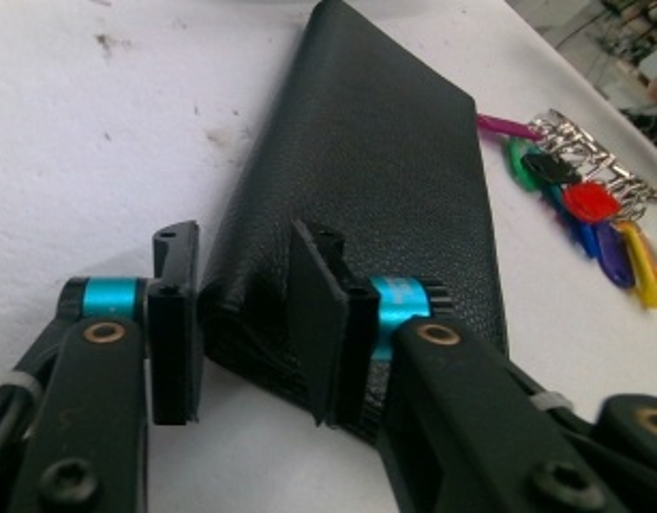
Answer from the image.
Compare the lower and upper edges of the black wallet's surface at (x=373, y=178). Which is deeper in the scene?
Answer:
The upper edge
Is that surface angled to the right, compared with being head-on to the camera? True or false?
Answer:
True
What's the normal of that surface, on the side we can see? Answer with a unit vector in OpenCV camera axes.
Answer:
[0.60, -0.46, -0.65]
